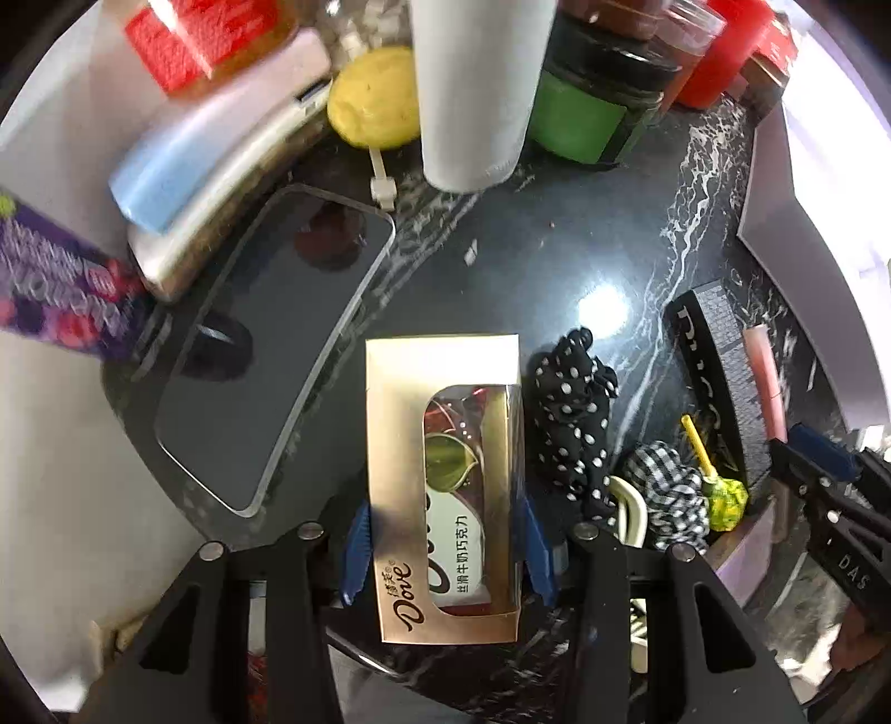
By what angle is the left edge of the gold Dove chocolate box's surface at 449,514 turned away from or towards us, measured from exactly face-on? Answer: 1° towards
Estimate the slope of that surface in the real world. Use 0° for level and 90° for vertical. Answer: 2°
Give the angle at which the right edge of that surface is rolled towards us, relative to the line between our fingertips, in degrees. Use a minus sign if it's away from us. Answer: 1
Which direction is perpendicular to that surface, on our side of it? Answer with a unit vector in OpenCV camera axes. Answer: x=0.00, y=-0.13, z=-0.99
